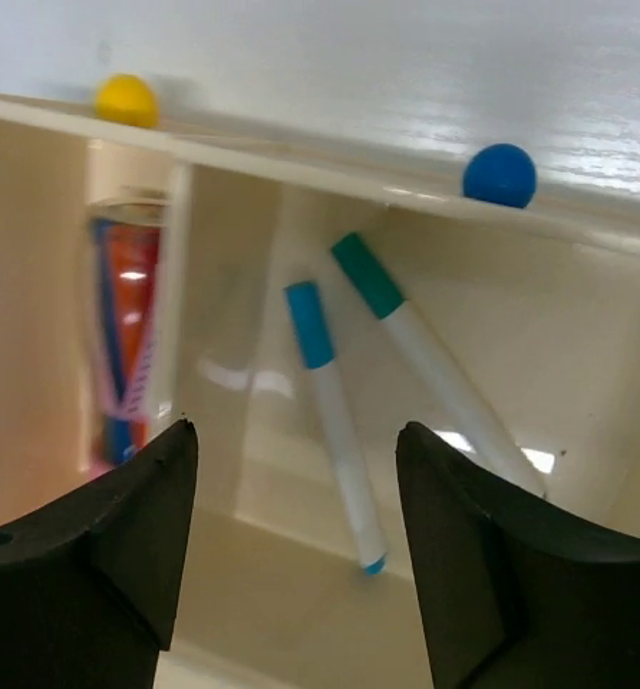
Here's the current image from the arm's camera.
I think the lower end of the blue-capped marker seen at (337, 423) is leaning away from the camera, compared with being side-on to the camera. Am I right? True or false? true
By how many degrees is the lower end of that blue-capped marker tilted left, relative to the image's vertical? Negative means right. -15
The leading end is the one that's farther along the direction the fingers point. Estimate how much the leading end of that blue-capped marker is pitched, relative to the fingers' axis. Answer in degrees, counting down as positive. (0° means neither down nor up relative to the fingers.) -57
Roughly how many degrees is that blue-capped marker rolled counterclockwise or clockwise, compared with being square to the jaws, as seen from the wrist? counterclockwise by 17 degrees
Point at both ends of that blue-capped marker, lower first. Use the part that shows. (377, 573) and (299, 282)
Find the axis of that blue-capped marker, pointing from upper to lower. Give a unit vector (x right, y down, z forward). [0.25, 0.93, 0.26]
